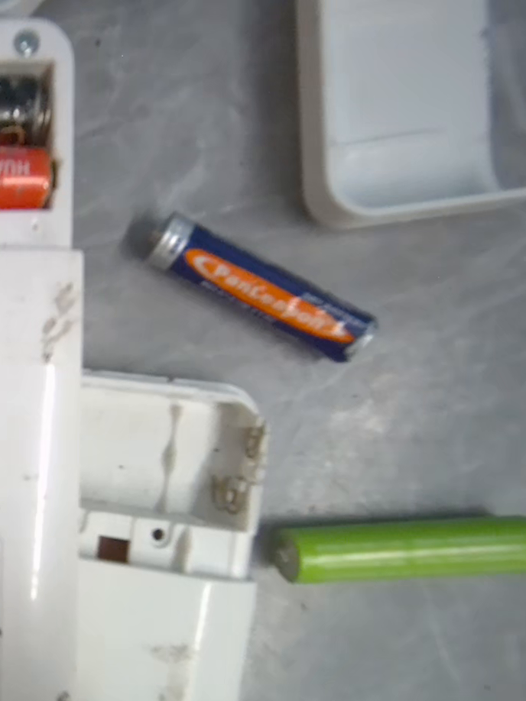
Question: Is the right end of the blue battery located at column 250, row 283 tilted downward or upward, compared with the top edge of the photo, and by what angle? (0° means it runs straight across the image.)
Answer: 28 degrees downward

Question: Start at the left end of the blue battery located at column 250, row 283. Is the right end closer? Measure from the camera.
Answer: No

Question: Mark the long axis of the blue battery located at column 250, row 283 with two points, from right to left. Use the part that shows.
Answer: column 365, row 343 and column 150, row 231

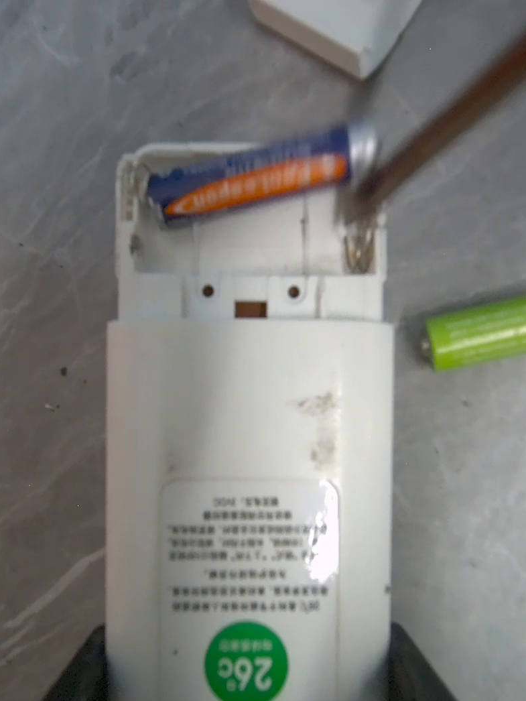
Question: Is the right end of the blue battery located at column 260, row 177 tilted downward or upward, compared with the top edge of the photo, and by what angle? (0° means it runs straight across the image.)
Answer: 13 degrees upward

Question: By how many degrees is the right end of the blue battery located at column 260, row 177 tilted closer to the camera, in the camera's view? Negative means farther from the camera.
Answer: 2

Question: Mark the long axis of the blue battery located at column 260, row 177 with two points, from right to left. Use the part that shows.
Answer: column 377, row 150 and column 149, row 204

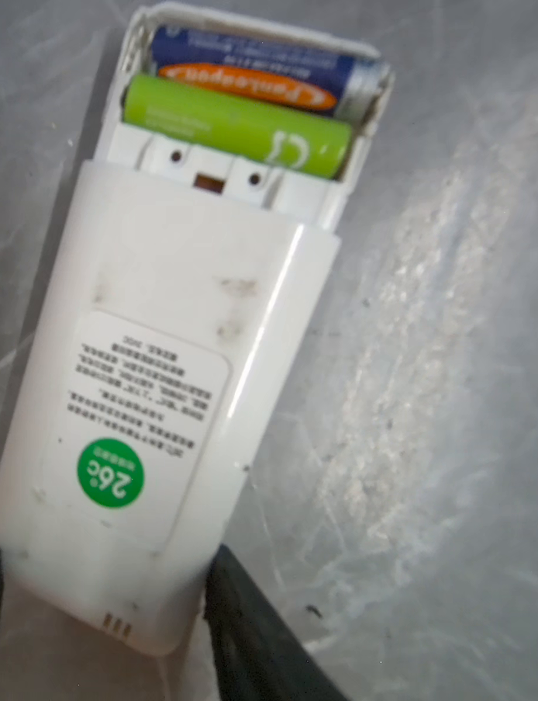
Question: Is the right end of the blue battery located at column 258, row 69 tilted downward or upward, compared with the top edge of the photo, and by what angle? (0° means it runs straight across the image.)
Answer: 12 degrees downward

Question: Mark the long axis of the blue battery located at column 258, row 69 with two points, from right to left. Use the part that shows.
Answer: column 378, row 94 and column 149, row 47

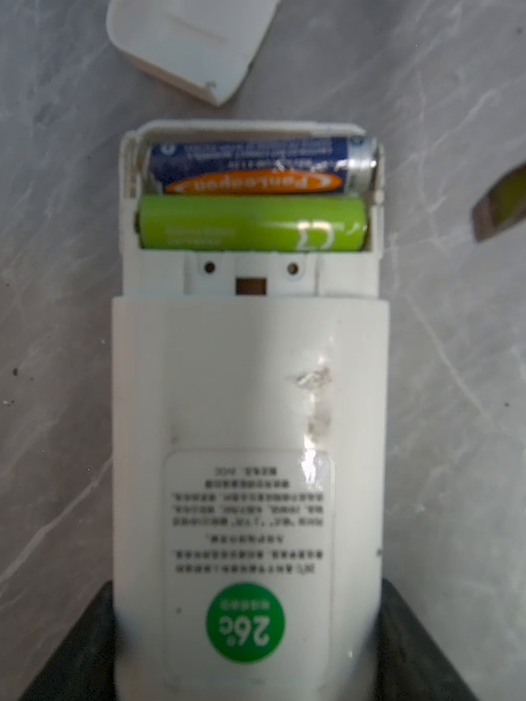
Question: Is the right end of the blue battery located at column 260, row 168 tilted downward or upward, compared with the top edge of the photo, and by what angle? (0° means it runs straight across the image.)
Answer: 0 degrees

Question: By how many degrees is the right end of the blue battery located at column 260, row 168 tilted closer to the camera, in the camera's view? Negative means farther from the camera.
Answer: 1

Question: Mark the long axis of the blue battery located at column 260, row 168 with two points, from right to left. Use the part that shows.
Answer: column 375, row 167 and column 145, row 168

